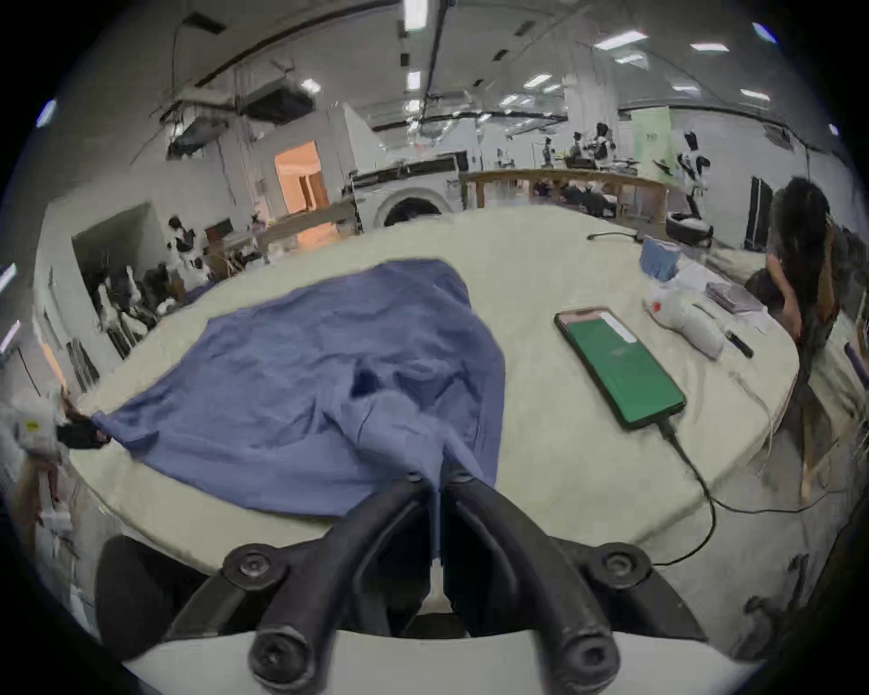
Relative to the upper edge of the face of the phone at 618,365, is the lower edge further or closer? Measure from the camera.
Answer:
Closer
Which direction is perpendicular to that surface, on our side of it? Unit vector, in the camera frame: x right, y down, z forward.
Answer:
x=-0.16, y=-0.78, z=-0.60
